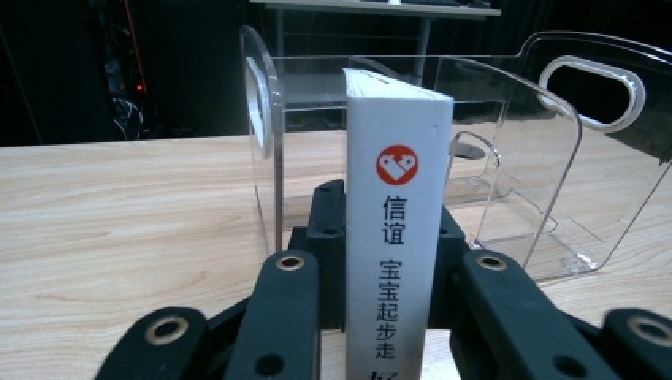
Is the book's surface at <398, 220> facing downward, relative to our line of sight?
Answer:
yes
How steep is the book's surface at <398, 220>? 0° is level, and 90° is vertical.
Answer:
81 degrees
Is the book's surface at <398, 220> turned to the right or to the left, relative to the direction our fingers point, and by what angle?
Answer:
3 degrees to the left
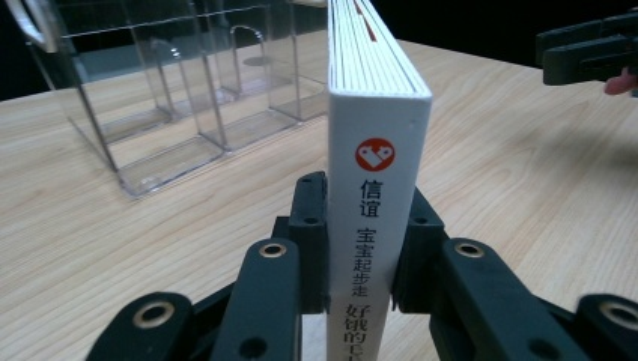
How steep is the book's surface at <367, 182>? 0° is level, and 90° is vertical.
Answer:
88 degrees
